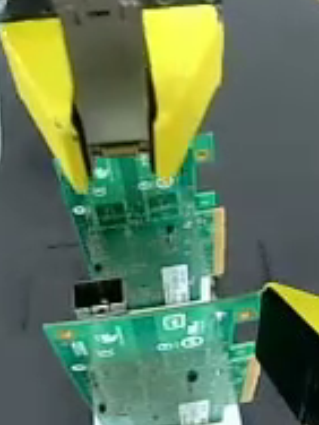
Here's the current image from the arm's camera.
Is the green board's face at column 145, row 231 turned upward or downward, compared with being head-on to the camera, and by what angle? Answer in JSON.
{"direction": "down", "degrees": 48}

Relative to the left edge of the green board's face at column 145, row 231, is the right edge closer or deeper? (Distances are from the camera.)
deeper

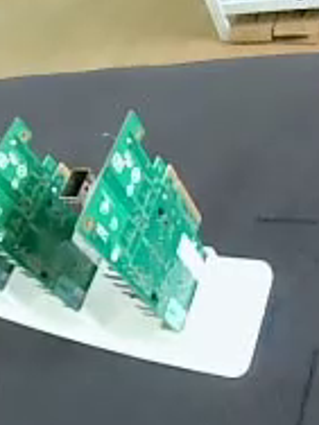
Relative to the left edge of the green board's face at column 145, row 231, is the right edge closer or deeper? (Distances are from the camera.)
deeper

